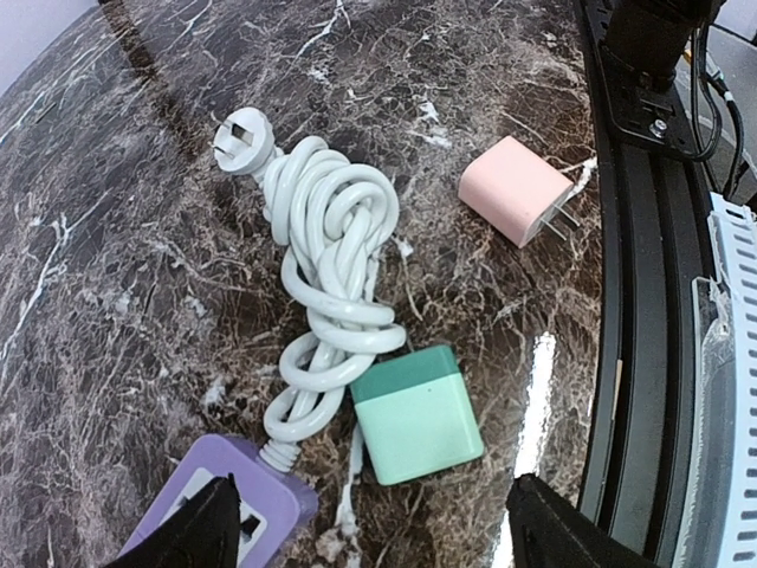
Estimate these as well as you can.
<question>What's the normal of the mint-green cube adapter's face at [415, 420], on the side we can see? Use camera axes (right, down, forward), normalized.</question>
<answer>(-0.04, -0.36, -0.93)</answer>
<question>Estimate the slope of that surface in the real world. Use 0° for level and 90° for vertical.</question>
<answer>4°</answer>
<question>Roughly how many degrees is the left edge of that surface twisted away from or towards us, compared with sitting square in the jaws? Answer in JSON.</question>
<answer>{"direction": "away", "degrees": 3}</answer>
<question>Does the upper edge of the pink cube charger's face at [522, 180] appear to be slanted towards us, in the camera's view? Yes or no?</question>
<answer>no</answer>
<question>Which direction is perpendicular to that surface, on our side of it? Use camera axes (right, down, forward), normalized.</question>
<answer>(-0.07, -0.41, -0.91)</answer>
